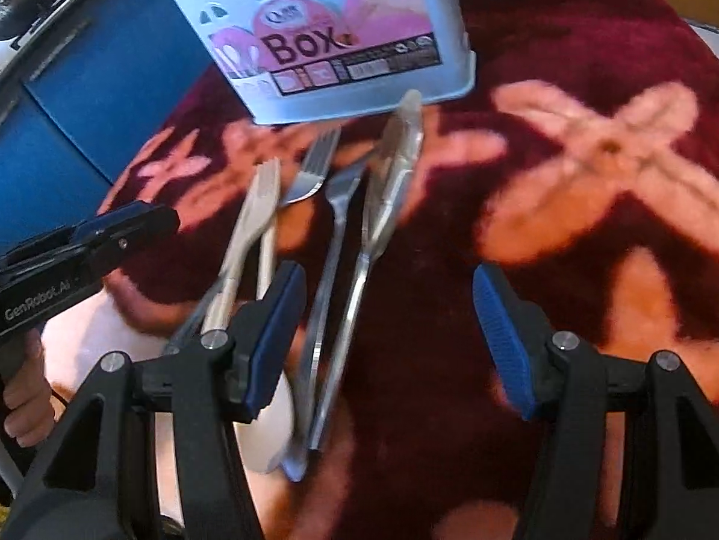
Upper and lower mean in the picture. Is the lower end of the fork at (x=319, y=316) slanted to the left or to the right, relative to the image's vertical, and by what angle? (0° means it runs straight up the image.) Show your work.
Ends: lower (x=292, y=481); upper (x=353, y=148)
Result: Left by 10°
